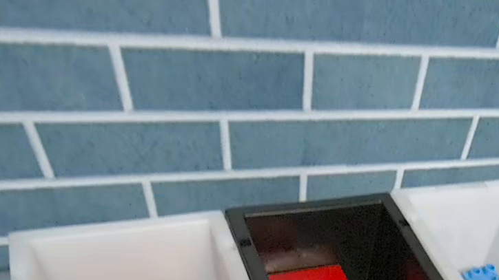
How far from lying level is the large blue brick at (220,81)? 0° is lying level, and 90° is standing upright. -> 1 degree
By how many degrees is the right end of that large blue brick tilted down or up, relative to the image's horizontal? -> 0 degrees
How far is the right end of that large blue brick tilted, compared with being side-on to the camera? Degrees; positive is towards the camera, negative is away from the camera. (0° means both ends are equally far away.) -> -6
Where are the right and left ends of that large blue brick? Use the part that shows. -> (305,81) and (128,82)
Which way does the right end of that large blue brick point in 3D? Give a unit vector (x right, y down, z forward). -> x=0.99, y=-0.10, z=0.14
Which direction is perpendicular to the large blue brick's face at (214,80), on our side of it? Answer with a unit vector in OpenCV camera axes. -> x=0.17, y=0.46, z=-0.87
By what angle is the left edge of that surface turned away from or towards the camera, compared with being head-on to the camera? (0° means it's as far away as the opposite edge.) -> towards the camera by 8 degrees
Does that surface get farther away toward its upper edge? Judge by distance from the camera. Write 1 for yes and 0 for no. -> 0
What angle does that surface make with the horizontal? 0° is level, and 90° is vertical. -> 90 degrees
